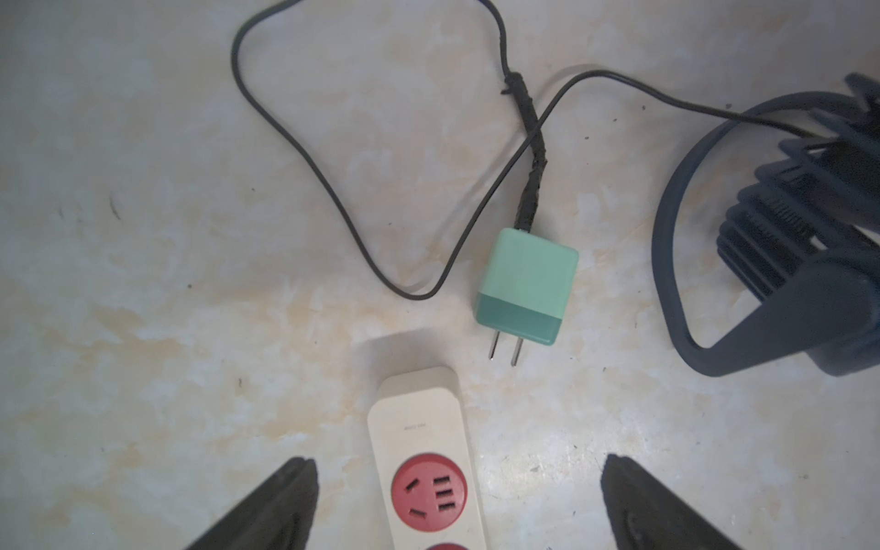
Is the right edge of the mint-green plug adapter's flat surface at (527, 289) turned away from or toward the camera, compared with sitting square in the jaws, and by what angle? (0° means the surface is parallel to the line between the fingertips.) Toward by 2 degrees
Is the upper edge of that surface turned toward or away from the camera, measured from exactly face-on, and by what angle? Toward by 3 degrees
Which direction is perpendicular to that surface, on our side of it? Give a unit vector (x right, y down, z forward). x=-0.06, y=0.02, z=-1.00
